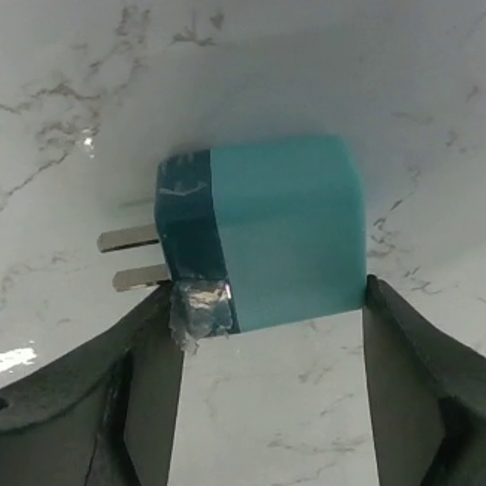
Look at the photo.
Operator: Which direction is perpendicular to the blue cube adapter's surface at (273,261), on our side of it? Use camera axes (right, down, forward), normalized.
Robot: [0.09, 0.56, -0.83]
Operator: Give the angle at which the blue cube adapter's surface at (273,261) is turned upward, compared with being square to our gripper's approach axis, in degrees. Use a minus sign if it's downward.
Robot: 18
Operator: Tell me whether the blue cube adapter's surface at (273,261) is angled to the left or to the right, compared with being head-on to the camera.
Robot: to the right
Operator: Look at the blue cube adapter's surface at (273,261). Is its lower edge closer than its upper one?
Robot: no
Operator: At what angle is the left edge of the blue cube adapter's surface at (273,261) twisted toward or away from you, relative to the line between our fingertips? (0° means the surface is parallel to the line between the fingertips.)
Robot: toward me by 8°
